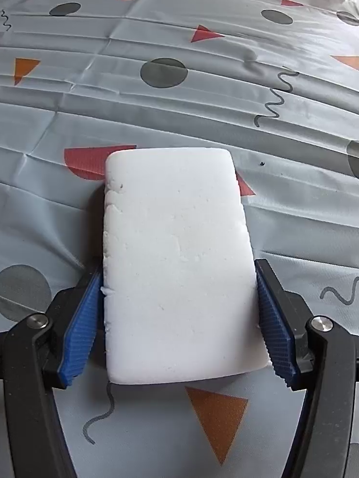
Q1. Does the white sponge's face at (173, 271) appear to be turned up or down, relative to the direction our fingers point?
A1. up

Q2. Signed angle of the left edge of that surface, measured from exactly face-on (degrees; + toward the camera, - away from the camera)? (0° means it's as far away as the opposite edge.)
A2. 2

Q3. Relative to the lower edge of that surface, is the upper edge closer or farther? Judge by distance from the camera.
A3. farther

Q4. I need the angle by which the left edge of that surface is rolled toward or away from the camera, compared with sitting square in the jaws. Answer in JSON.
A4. {"direction": "toward", "degrees": 3}

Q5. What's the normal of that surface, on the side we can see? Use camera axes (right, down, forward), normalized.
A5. x=0.05, y=-0.31, z=-0.95

